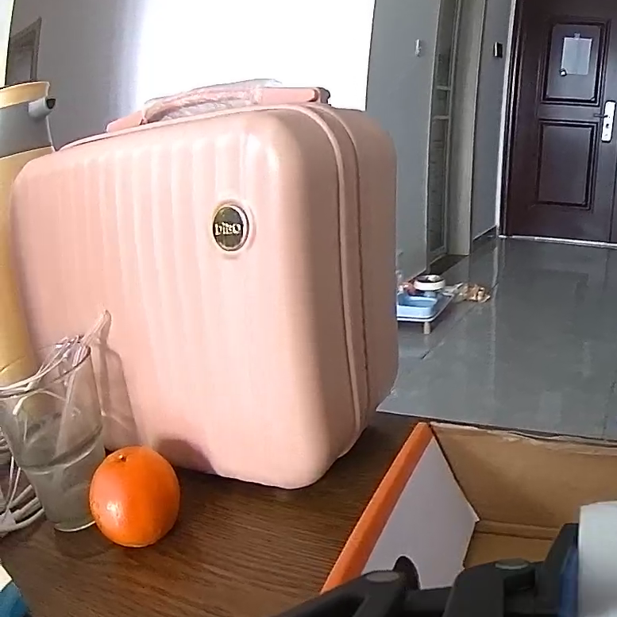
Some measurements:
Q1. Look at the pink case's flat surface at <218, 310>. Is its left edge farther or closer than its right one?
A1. Farther.

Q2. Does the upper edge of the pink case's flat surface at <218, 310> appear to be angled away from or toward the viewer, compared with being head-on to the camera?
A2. Toward.

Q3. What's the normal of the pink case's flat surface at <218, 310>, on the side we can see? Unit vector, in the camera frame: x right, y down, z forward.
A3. [-0.46, 0.33, -0.82]

